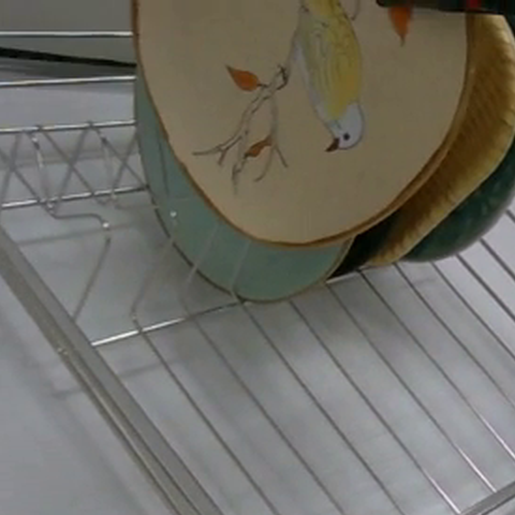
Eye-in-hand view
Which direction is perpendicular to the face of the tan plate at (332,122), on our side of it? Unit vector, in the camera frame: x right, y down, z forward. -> x=-0.72, y=0.00, z=-0.70
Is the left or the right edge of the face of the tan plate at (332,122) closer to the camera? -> Right
